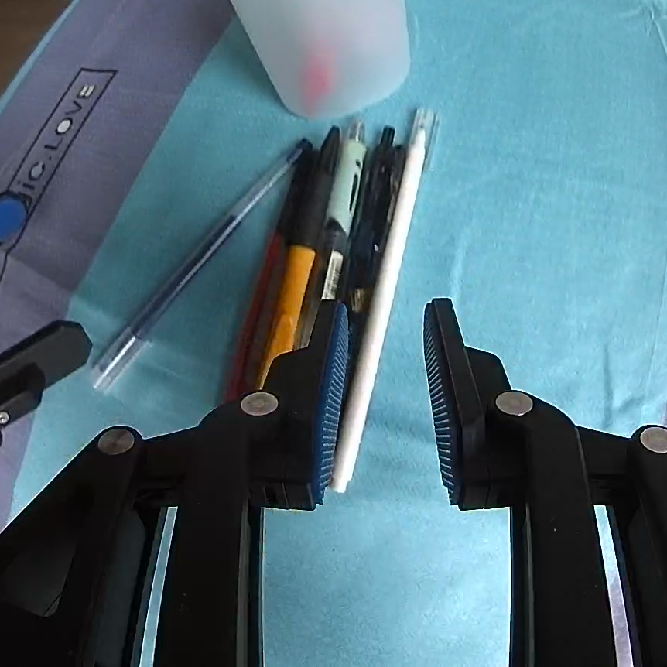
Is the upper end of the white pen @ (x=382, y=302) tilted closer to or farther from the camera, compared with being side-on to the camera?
farther from the camera
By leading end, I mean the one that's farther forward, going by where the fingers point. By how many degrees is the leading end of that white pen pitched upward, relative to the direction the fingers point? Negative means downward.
49
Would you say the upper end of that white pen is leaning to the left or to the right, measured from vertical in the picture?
to the right
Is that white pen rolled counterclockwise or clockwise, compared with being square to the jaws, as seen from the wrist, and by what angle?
16 degrees clockwise
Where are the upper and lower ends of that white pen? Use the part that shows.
(x=426, y=110) and (x=336, y=491)
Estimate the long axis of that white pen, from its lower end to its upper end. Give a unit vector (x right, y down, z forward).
(0.25, -0.96, 0.12)
